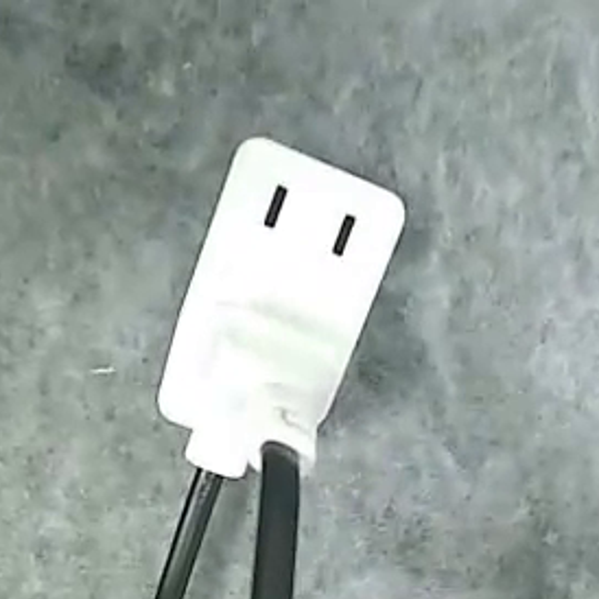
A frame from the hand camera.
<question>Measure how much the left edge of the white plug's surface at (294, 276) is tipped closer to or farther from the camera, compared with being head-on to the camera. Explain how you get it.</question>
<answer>Normal (right, down, forward): x=0.06, y=0.04, z=-1.00
Result: Closer to the camera by 3 degrees.</answer>
